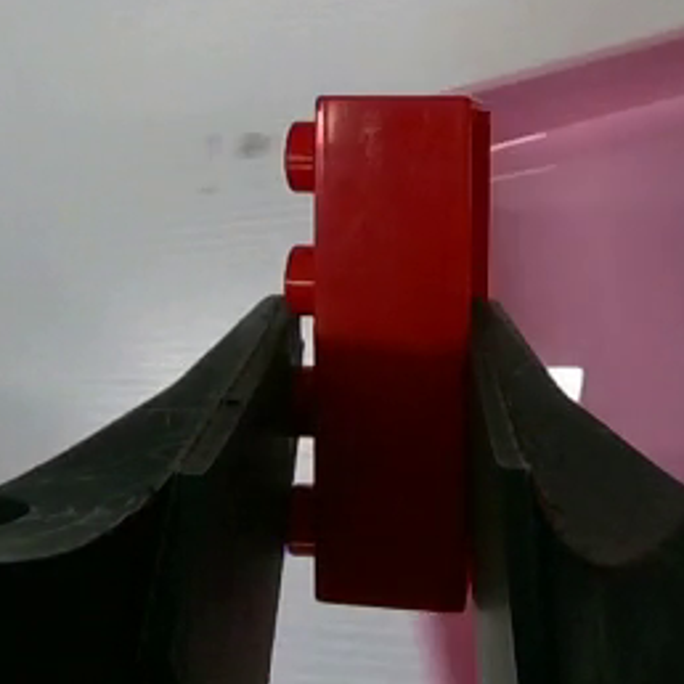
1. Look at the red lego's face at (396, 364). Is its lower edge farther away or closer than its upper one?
farther away
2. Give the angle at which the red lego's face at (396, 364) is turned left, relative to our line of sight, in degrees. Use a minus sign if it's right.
11
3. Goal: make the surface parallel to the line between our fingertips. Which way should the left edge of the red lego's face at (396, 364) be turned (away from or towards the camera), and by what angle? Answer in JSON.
{"turn": "towards", "degrees": 9}
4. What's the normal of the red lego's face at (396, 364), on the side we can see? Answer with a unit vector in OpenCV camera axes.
x=-0.24, y=0.15, z=-0.96
